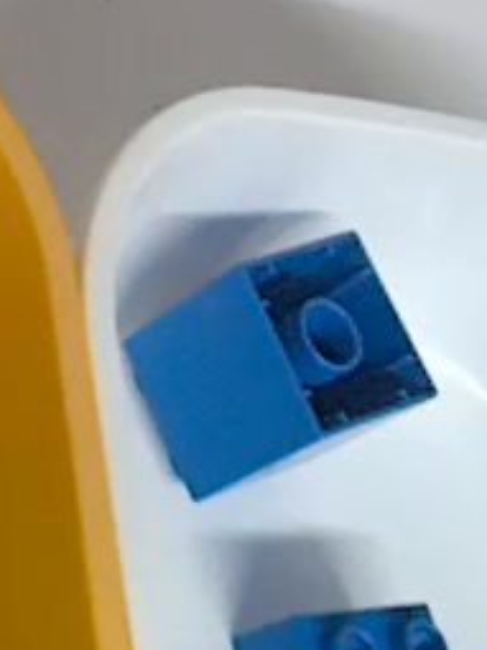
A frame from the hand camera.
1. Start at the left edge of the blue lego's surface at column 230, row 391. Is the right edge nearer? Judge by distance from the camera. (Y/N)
Y
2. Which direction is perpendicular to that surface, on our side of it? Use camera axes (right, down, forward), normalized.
(-0.68, 0.25, -0.69)
